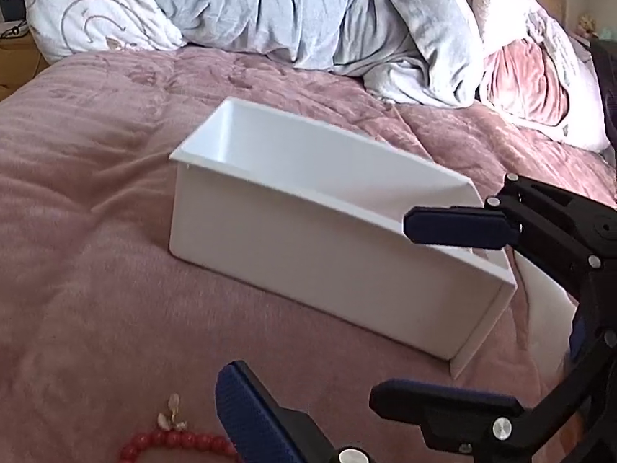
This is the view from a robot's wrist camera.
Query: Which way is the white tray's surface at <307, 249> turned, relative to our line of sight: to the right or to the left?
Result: to the left
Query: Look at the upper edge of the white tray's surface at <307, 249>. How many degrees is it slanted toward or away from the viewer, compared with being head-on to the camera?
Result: toward the viewer by 37°
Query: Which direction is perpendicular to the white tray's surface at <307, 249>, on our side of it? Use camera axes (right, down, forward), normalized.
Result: x=-0.16, y=0.56, z=-0.81
